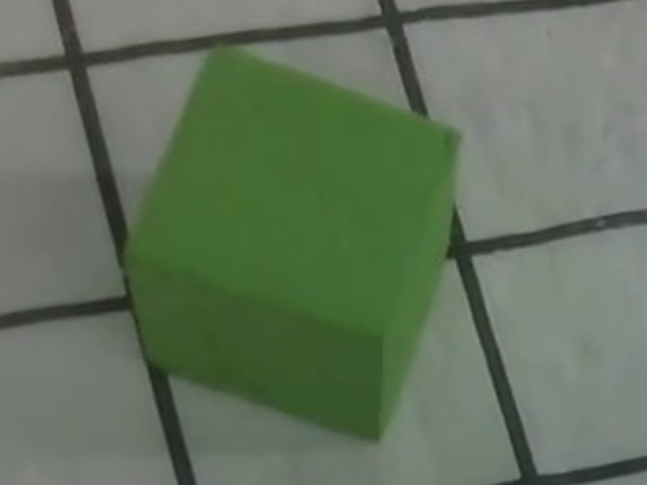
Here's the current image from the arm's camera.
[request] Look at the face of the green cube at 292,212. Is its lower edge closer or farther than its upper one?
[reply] Closer
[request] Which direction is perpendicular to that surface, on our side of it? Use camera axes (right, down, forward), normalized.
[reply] x=0.02, y=-0.45, z=-0.89
